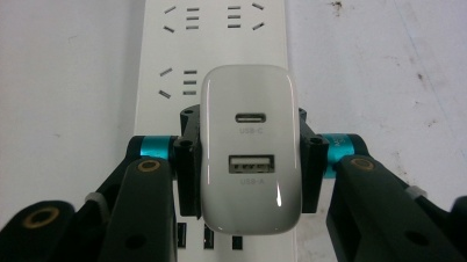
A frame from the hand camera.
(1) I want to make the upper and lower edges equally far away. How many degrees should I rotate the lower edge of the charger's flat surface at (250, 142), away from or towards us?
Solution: Turn it 12° away from us.
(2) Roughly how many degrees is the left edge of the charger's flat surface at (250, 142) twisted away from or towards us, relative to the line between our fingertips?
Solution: 4° away from us.
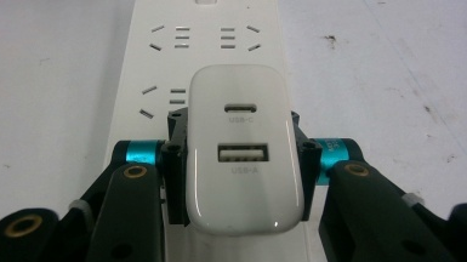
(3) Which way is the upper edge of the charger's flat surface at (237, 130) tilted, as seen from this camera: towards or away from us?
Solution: Away from us.
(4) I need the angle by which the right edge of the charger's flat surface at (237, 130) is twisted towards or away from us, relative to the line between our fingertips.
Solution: 1° towards us.
